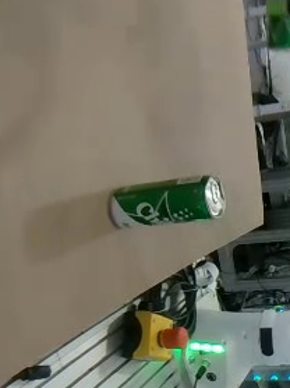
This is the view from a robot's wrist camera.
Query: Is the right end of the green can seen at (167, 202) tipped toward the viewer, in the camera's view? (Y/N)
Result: Y
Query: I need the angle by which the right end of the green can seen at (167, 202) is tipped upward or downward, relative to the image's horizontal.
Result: Up by 7°.
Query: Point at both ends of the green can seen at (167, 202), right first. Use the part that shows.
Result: (224, 195) and (110, 210)
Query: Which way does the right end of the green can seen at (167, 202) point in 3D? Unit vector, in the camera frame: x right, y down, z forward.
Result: [0.85, -0.11, -0.51]
